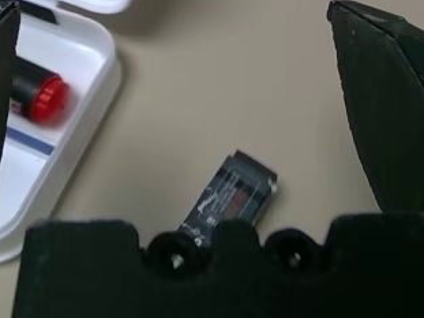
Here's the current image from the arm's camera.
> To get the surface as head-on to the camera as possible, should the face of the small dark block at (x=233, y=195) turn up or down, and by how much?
turn it down by 19°
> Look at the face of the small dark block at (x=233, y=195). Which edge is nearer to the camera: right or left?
left
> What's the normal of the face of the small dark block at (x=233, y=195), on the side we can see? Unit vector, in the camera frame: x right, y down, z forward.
x=0.13, y=-0.38, z=-0.92
